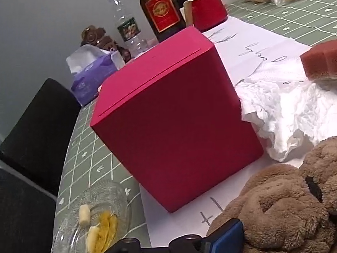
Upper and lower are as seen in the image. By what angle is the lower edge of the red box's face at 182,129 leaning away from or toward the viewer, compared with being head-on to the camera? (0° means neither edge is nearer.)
27 deg away.
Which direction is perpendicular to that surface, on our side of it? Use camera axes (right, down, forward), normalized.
x=0.12, y=0.44, z=-0.89
